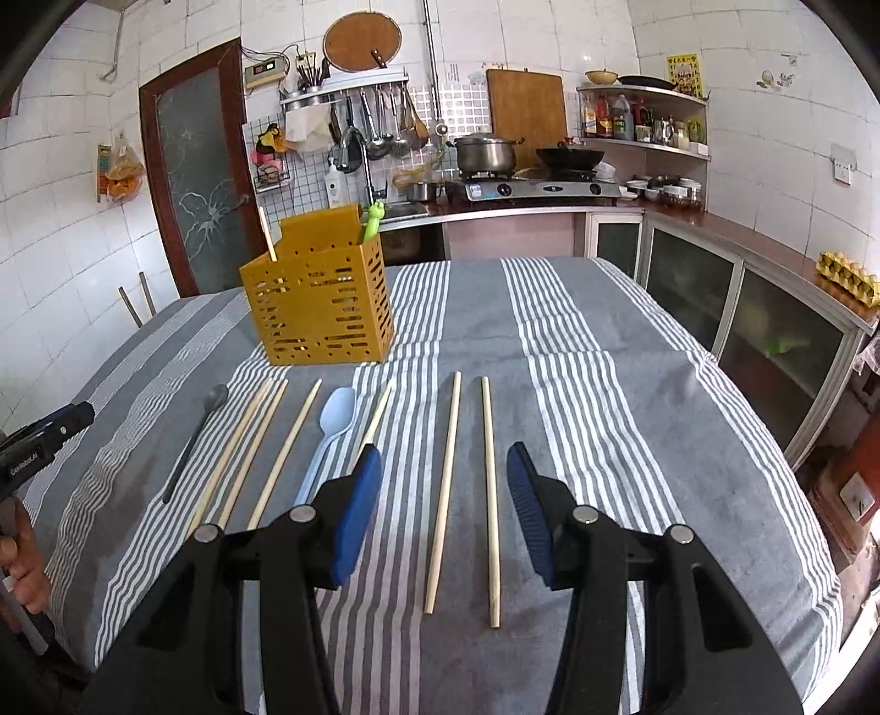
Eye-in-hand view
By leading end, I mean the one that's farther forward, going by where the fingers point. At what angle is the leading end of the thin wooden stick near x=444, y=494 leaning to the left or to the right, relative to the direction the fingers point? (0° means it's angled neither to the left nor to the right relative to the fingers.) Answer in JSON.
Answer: {"direction": "right", "degrees": 7}
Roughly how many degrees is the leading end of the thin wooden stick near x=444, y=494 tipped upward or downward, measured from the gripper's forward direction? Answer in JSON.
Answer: {"direction": "up", "degrees": 21}
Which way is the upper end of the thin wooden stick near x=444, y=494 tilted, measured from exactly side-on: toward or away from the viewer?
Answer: away
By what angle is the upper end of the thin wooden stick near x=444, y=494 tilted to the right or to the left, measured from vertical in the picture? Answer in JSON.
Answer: {"direction": "right", "degrees": 7}
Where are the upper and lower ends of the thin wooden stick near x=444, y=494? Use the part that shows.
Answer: x=458, y=371 and x=428, y=614
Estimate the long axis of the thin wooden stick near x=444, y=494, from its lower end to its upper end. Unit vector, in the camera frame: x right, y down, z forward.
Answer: [0.11, -0.57, 0.82]
